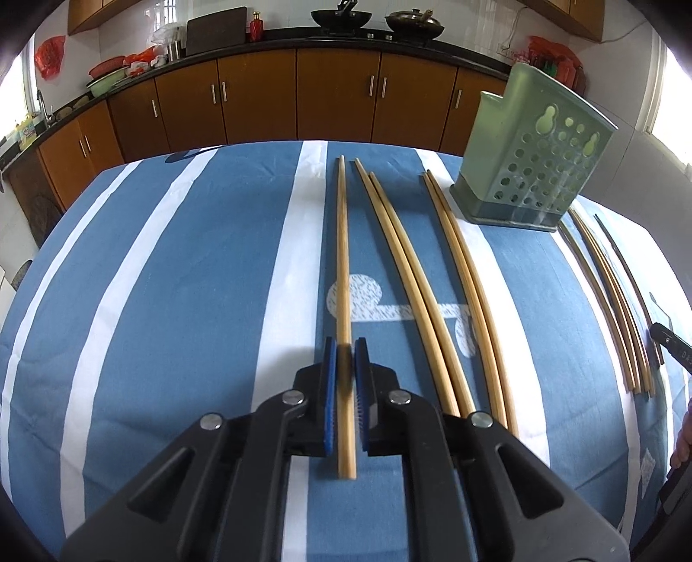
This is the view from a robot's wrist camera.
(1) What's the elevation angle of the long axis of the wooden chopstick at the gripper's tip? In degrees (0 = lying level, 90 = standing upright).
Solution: 2°
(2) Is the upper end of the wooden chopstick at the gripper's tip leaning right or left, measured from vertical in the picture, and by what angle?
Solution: left by 1°
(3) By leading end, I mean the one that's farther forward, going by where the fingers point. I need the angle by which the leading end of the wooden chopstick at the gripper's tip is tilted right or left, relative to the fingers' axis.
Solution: left by 1°
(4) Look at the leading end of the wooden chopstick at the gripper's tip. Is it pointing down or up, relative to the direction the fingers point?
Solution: up
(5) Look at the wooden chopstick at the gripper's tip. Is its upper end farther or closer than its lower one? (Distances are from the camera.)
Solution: farther
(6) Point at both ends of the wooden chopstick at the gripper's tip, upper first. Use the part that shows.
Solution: (341, 155) and (346, 479)
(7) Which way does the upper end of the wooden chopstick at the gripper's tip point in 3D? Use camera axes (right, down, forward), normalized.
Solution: [-0.02, -0.77, 0.64]
